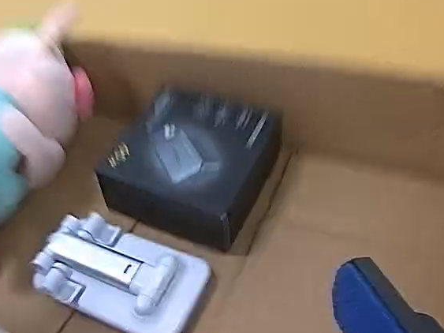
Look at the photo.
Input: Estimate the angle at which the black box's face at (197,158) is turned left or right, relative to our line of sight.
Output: Left by 6 degrees
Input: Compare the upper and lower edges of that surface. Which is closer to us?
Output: Lower
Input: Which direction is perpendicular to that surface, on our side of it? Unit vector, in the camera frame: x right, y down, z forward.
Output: (-0.04, -0.65, -0.76)
